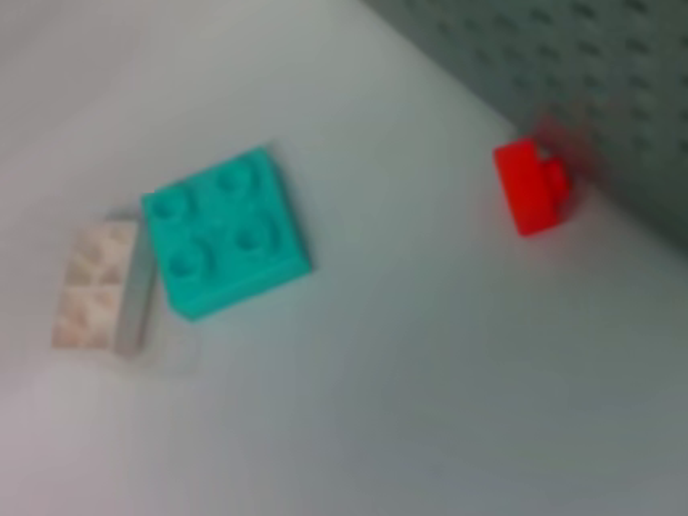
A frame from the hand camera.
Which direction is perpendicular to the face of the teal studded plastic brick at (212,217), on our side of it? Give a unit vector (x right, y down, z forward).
[-0.28, -0.31, -0.91]
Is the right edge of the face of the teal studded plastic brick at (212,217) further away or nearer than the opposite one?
nearer
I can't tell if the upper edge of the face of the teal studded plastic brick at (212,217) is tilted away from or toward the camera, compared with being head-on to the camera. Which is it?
away from the camera
